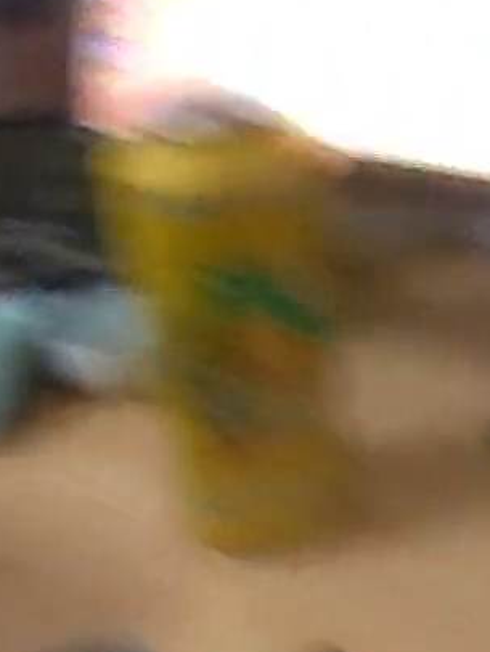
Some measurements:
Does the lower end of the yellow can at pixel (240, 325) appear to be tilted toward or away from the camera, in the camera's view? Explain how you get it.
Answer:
Ends: lower (279, 549); upper (202, 104)
Axis, upper to lower (right, down, forward): x=0.15, y=0.88, z=0.45
Result: away from the camera
